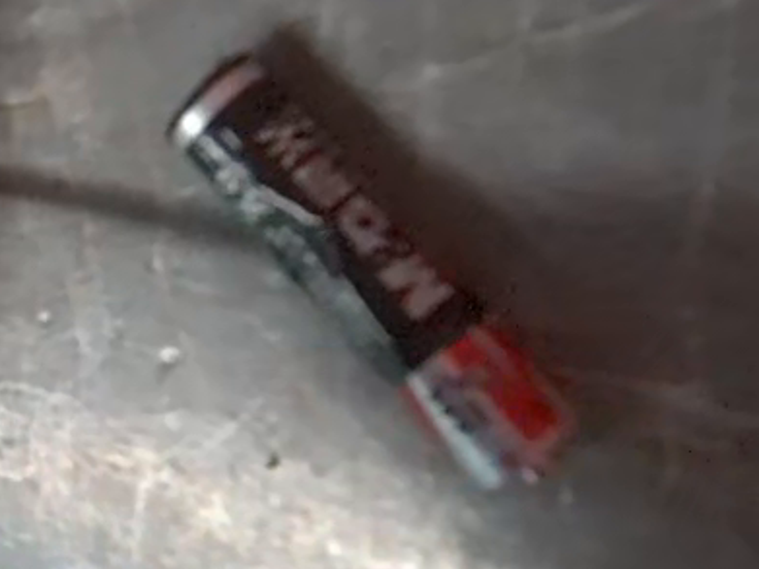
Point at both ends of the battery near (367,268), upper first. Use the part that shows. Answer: (202,82) and (545,470)
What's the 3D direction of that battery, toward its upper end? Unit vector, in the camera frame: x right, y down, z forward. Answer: [-0.66, -0.75, 0.05]
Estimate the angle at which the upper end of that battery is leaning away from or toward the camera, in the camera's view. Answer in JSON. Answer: {"direction": "away", "degrees": 4}
